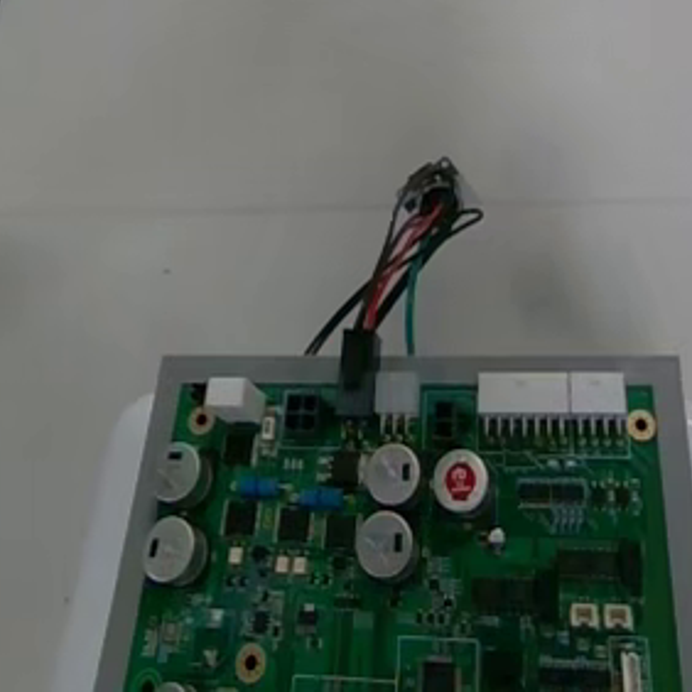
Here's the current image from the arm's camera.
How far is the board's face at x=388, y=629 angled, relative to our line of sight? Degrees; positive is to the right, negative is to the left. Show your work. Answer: Normal (right, down, forward): x=-0.27, y=-0.22, z=-0.94
Result: -13
